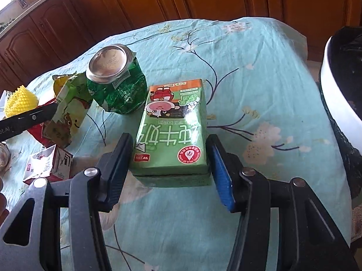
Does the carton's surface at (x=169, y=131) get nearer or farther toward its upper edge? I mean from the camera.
Farther.
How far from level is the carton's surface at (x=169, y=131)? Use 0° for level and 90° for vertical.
8°.
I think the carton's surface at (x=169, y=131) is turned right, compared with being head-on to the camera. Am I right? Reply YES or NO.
NO
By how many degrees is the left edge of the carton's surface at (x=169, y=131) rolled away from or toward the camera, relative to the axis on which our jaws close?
13° away.
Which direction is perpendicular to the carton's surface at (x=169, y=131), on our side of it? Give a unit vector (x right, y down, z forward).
(-0.16, -0.55, -0.82)
